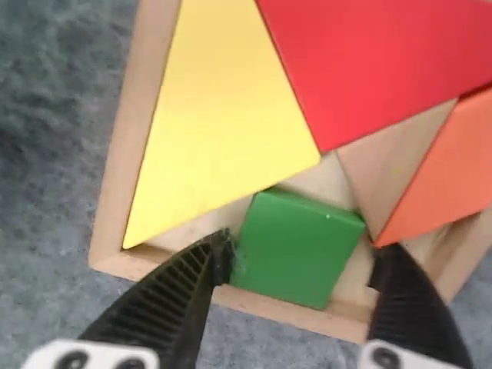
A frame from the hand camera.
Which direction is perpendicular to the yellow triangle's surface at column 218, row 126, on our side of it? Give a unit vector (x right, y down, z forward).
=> [-0.06, 0.39, -0.92]
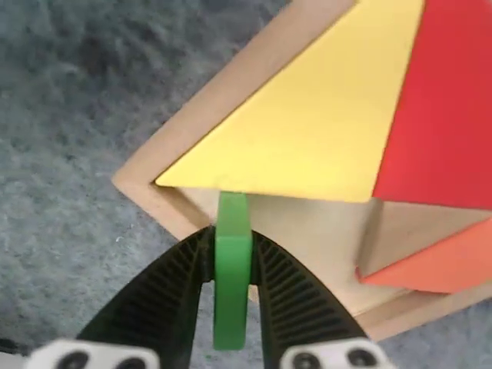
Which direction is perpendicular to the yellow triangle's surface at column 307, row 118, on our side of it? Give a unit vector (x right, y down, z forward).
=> [-0.08, 0.52, -0.85]
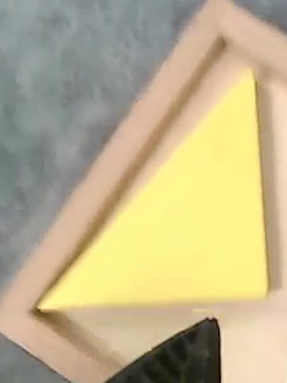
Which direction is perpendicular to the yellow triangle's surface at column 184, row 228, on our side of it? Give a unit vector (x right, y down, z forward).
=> [-0.30, -0.11, -0.95]
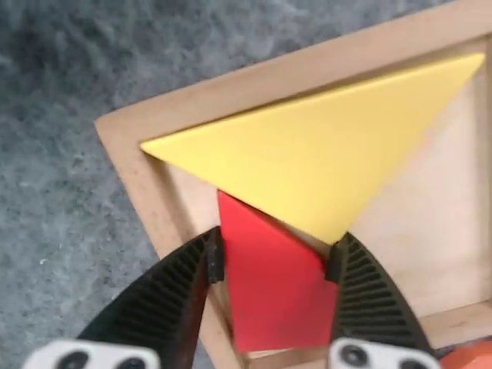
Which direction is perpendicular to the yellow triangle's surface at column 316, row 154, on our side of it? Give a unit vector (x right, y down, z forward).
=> [0.05, 0.44, -0.90]
